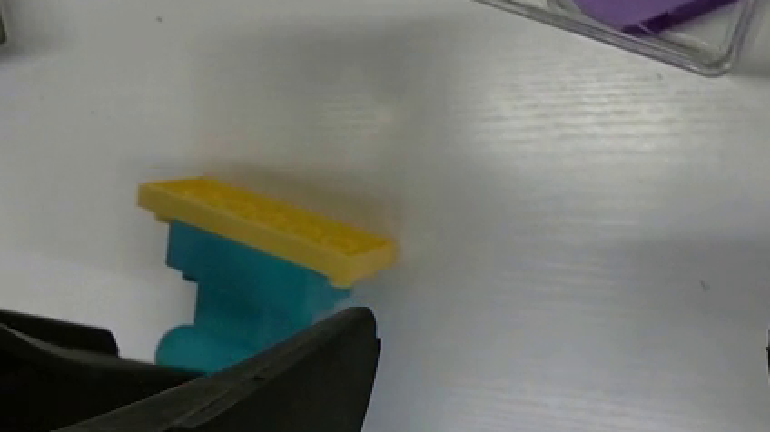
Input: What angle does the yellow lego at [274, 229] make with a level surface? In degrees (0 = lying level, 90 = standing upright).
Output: 2°
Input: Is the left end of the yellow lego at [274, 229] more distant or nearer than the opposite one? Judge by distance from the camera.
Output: more distant
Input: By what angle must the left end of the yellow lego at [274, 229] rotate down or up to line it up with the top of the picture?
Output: turn it down by 19°
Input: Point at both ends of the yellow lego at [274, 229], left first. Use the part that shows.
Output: [141, 182] and [391, 270]
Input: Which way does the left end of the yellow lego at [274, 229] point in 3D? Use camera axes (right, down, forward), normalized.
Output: [-0.85, -0.29, 0.43]
